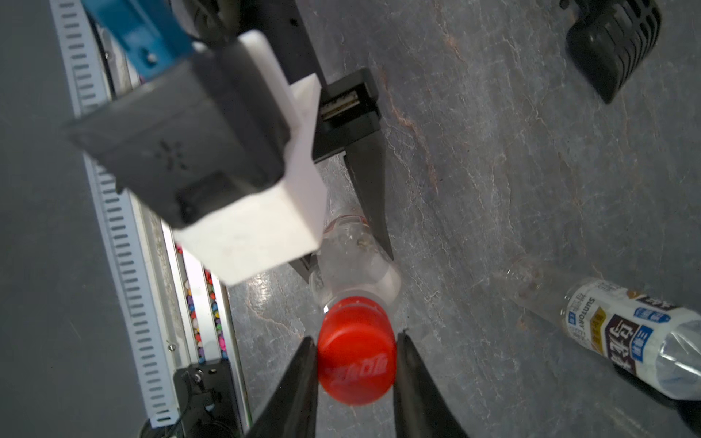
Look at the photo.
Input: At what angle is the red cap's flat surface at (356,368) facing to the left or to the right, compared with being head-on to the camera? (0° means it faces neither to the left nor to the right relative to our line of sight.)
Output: 0°
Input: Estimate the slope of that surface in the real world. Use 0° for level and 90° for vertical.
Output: 6°
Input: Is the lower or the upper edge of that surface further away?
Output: the lower edge
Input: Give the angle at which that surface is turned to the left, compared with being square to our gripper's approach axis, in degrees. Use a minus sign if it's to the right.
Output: 0
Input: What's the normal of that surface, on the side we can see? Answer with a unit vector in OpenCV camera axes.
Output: (-0.01, 0.18, -0.98)
